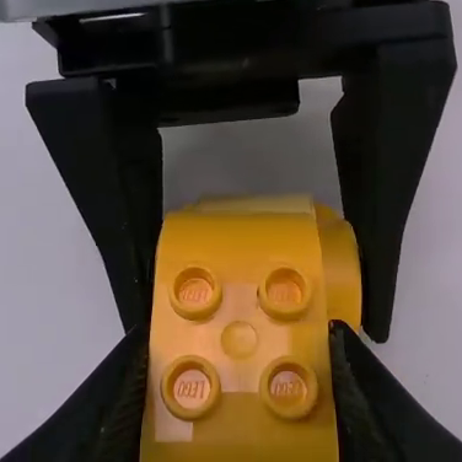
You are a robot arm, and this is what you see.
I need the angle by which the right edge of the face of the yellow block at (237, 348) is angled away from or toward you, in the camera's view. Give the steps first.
Normal (right, down, forward): [-0.05, -0.36, -0.93]
Result: Toward by 2°
